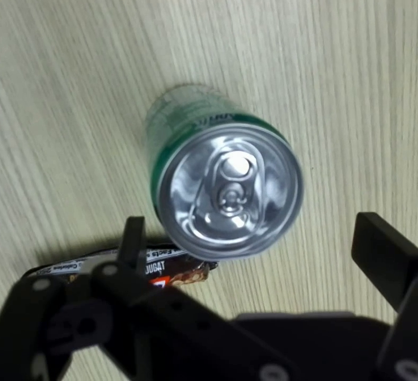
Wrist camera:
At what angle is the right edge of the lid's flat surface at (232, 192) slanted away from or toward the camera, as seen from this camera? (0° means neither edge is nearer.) 12 degrees away
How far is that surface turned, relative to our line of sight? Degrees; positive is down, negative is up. 18
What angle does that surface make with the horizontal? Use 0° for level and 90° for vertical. 7 degrees
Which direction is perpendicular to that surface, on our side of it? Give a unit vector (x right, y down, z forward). [0.14, 0.30, -0.94]
